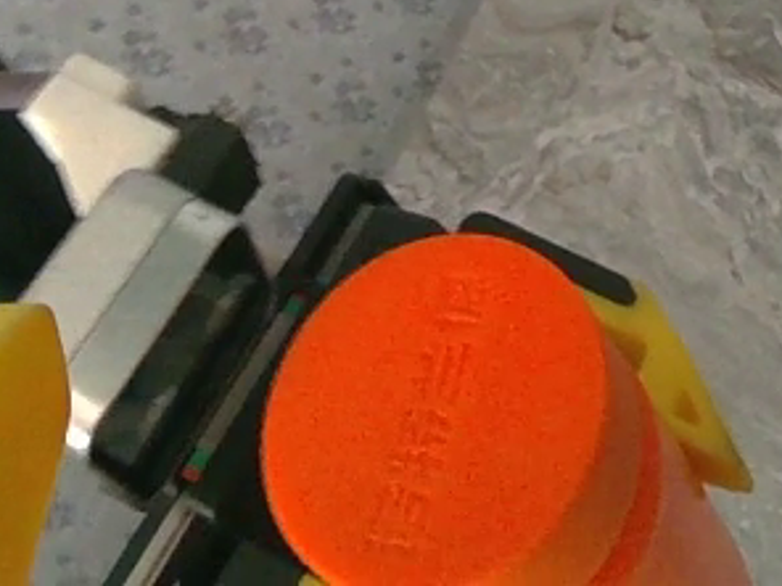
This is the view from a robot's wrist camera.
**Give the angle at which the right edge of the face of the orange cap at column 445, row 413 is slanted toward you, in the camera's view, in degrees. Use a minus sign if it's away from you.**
17

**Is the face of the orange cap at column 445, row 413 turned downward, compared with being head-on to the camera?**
nope

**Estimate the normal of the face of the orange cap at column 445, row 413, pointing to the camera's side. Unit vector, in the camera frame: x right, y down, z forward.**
(-0.31, -0.43, -0.85)

